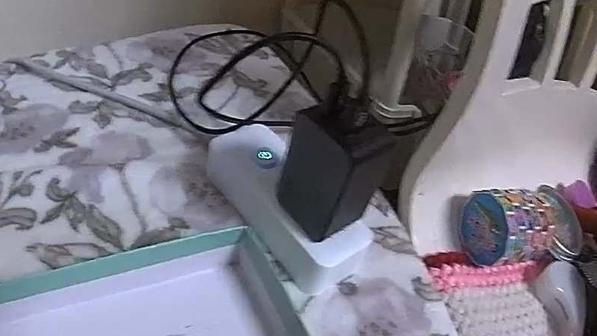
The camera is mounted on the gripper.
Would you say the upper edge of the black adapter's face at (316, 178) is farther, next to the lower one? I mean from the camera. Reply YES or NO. NO
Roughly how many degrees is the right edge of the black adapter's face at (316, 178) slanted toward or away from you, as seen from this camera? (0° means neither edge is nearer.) 46° toward.
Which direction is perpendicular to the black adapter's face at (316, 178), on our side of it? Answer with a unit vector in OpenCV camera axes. x=-0.70, y=0.33, z=-0.63
